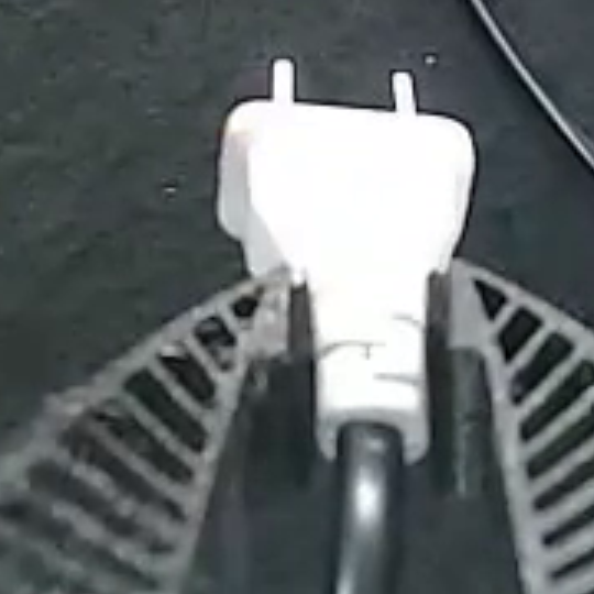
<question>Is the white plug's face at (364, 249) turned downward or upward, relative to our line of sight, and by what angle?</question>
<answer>up by 32°</answer>
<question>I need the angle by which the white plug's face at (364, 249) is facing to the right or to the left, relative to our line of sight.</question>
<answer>right by 2°</answer>
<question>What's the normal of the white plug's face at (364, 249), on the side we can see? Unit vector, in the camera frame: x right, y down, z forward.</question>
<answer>[0.00, -0.51, -0.86]</answer>
